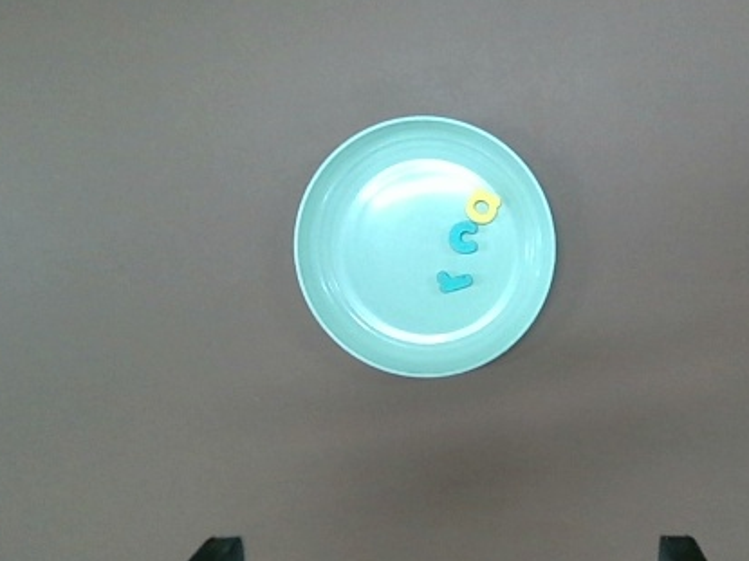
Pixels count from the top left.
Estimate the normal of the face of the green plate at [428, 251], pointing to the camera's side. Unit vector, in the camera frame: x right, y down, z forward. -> (-0.17, 0.10, -0.98)
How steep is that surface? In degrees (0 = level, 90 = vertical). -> 0 degrees
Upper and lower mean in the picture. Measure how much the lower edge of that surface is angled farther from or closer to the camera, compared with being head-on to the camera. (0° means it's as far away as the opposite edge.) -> farther by 4 degrees
